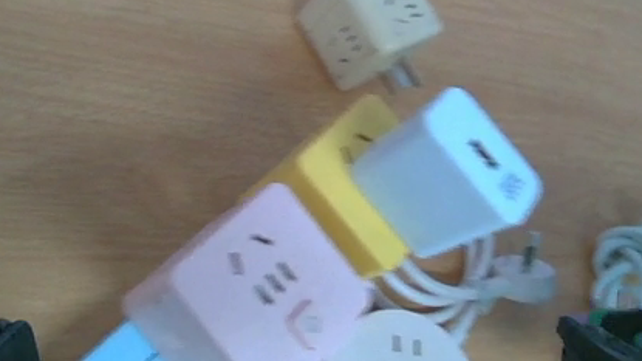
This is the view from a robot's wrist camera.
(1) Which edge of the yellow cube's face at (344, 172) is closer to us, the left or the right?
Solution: The left edge
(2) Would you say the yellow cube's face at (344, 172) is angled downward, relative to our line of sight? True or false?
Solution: False
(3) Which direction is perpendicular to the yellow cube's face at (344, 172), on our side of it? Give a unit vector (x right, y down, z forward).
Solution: [0.52, -0.34, -0.78]
